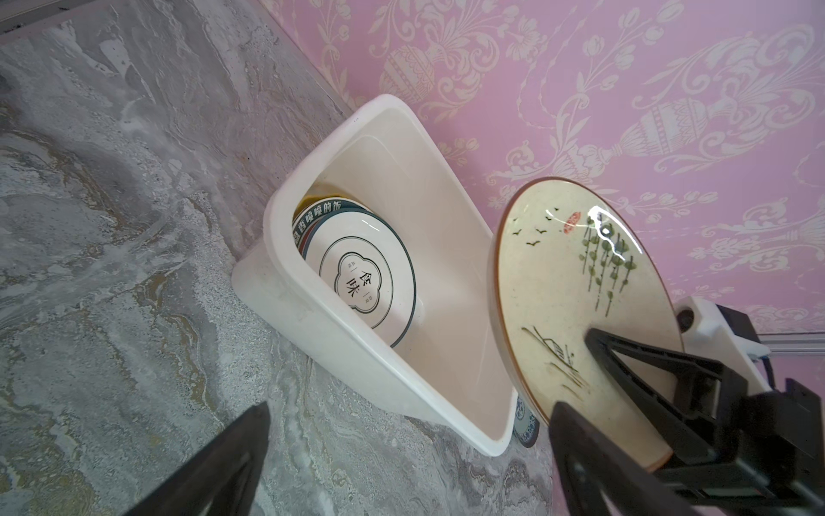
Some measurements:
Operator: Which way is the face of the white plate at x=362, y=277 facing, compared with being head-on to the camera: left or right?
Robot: right
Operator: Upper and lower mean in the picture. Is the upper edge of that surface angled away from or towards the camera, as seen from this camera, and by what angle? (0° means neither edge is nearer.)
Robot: 11° away
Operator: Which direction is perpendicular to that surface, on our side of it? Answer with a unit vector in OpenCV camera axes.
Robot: x=0.71, y=-0.20, z=-0.67
